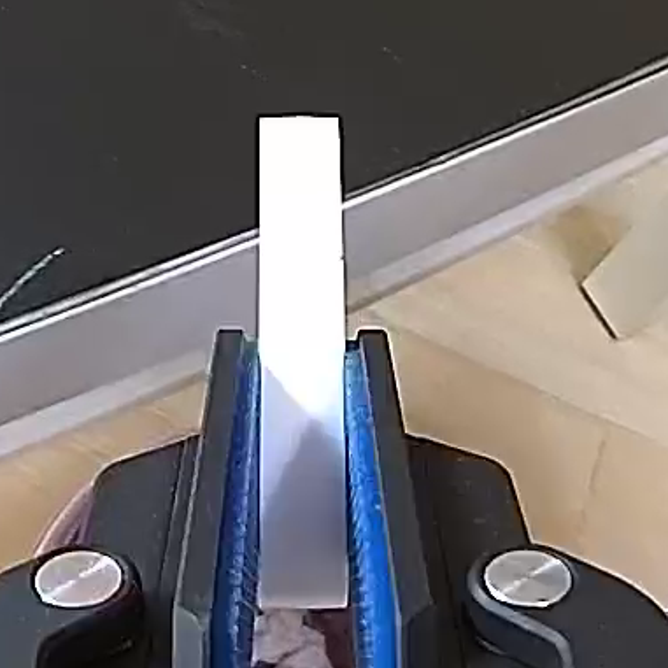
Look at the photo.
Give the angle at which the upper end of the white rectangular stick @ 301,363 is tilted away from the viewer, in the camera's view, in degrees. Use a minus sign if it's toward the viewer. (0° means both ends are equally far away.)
8
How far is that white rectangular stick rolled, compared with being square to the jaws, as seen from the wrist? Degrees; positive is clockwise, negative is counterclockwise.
-1
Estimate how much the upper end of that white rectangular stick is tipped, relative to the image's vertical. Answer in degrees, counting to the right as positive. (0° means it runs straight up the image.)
-1
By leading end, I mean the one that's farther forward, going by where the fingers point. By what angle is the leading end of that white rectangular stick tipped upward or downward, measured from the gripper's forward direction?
up by 54°
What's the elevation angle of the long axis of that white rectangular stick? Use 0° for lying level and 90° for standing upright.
15°
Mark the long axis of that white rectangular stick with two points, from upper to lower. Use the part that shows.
298,118 and 304,607
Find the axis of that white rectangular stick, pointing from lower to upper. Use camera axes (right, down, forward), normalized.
[-0.02, -0.99, 0.15]
